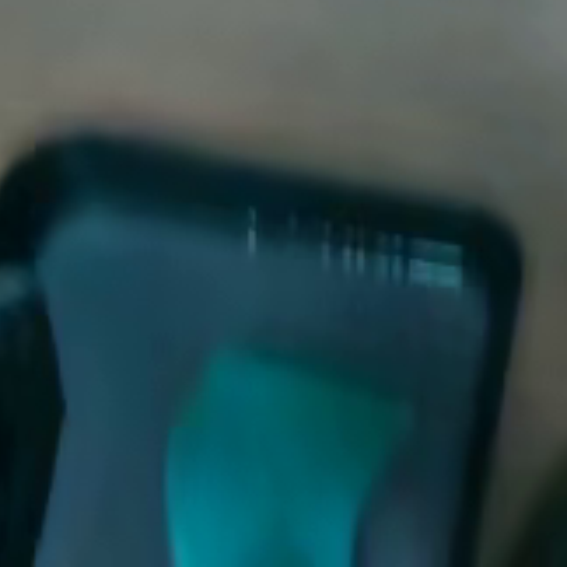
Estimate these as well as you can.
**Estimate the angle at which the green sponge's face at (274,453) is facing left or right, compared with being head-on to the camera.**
Left by 3°

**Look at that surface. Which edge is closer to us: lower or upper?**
Lower

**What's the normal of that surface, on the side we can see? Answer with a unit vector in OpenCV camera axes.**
(-0.05, -0.44, -0.90)

